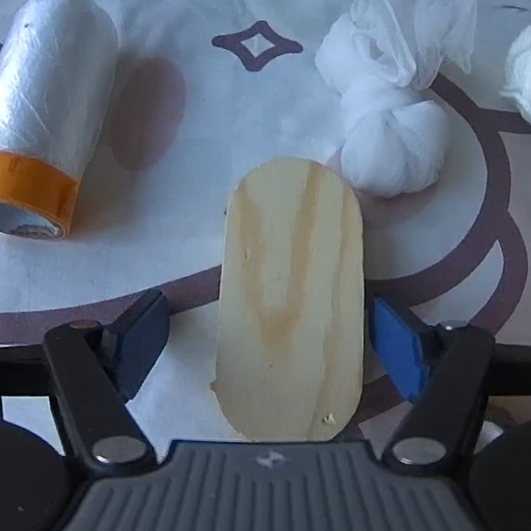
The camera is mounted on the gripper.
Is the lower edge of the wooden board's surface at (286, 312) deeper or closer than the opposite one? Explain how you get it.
Normal (right, down, forward): (0.06, -0.24, -0.97)
Result: closer
